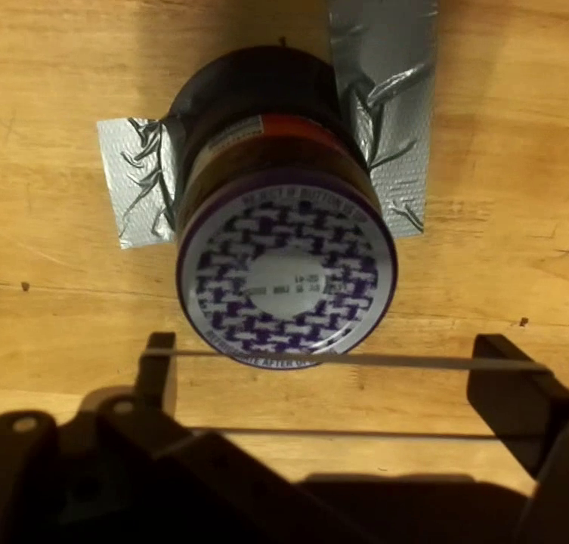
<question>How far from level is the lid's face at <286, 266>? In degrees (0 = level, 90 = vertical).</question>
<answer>1 degree.</answer>
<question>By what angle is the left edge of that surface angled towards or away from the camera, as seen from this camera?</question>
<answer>6 degrees towards the camera.</answer>
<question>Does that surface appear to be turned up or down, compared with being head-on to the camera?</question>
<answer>Down.</answer>
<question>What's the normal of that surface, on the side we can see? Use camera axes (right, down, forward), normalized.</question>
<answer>[0.09, 0.46, -0.88]</answer>
